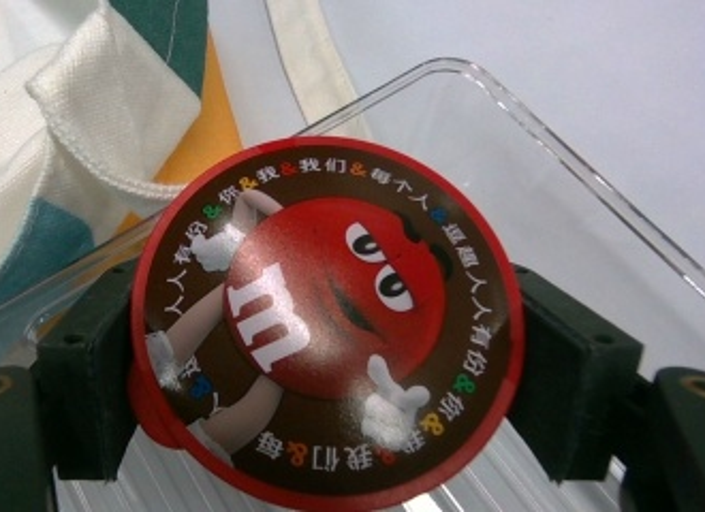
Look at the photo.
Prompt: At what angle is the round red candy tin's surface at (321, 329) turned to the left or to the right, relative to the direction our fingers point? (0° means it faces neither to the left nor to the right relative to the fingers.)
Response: 0°

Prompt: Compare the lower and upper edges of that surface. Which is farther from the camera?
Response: the upper edge

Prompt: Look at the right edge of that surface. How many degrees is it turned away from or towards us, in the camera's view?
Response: away from us by 6°

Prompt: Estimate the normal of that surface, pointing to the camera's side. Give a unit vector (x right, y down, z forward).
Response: (0.17, -0.32, -0.93)

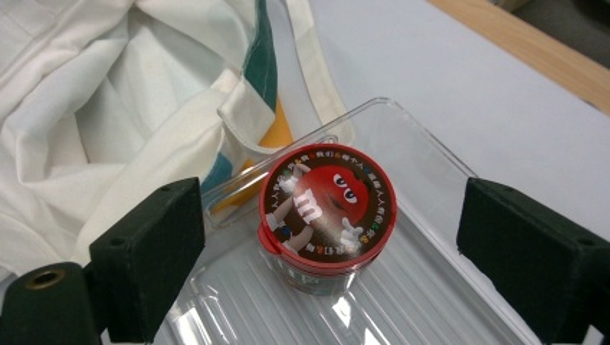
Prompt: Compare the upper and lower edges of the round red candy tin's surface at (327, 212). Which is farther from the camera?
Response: the upper edge

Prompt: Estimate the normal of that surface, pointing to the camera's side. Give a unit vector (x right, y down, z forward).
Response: (-0.01, -0.49, -0.87)

